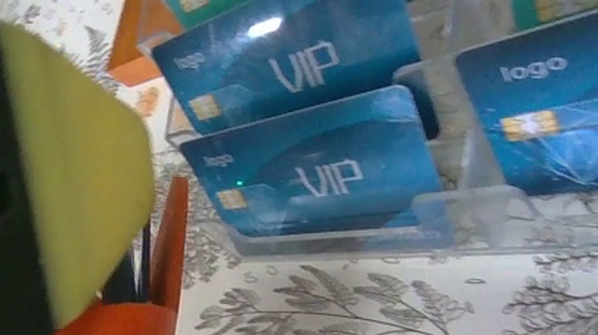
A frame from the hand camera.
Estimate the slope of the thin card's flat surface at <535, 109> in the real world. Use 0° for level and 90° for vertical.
73 degrees
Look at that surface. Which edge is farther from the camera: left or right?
left
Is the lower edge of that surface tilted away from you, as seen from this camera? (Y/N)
Y
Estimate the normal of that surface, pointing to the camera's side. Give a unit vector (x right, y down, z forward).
[-0.32, 0.73, -0.60]
